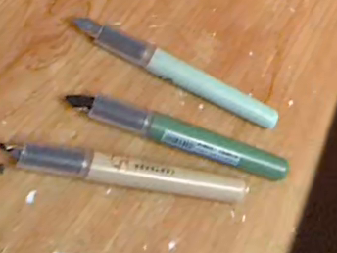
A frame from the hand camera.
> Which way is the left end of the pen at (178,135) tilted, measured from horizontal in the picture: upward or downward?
up
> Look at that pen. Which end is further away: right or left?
right
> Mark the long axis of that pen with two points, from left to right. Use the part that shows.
(66,96) and (287,171)
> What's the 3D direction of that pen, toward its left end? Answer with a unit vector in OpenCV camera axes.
[-0.92, -0.34, -0.20]
